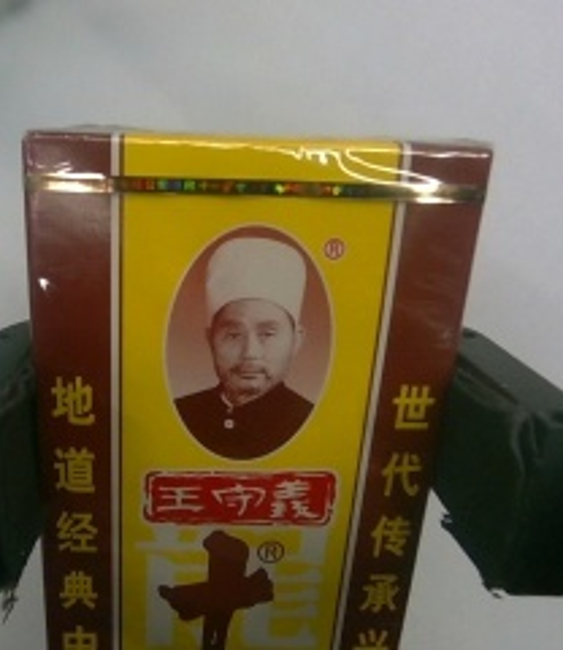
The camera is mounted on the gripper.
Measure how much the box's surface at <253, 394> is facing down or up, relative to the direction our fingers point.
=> 2° up
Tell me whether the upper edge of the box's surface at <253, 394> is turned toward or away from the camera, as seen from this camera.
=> Toward
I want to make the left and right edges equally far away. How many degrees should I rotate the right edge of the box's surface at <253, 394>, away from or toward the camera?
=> Turn it 8° toward the camera
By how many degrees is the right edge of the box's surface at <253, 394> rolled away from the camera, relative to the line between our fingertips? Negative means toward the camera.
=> 0
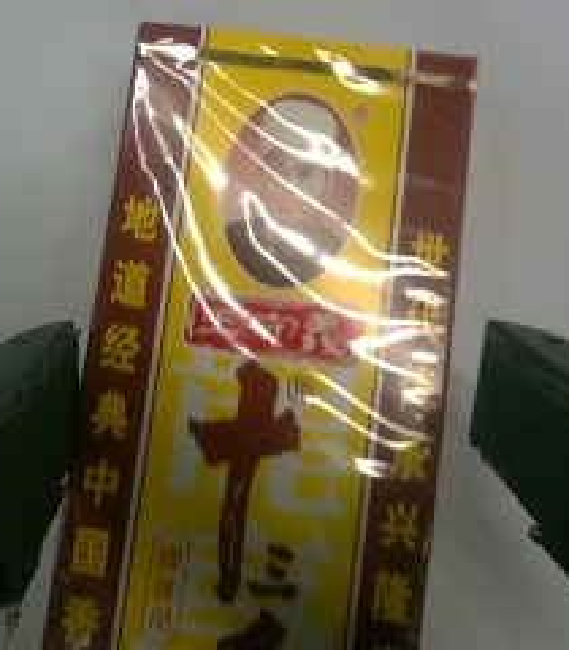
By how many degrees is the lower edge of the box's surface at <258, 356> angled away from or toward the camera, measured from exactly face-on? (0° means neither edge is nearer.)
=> 2° toward
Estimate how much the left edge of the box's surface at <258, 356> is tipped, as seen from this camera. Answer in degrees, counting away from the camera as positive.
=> 0
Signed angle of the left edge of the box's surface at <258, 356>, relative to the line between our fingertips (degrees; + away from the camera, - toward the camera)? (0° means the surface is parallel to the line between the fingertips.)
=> 3
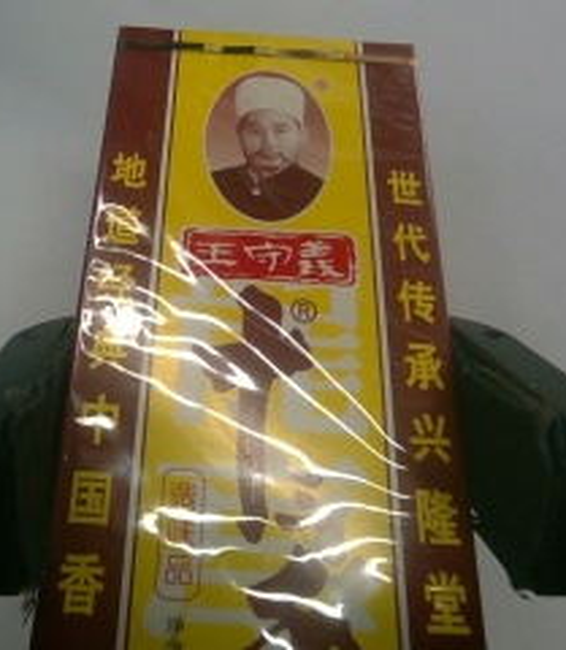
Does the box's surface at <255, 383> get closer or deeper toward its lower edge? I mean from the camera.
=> Closer
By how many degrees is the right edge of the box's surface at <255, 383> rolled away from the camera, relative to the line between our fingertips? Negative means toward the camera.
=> 0
